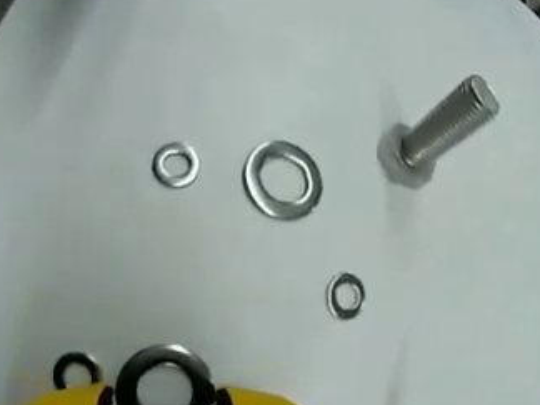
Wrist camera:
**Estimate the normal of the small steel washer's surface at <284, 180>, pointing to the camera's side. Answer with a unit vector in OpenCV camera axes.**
[0.30, -0.33, -0.89]

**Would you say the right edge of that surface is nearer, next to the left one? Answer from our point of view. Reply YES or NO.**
NO

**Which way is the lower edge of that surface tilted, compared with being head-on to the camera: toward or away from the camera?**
Toward

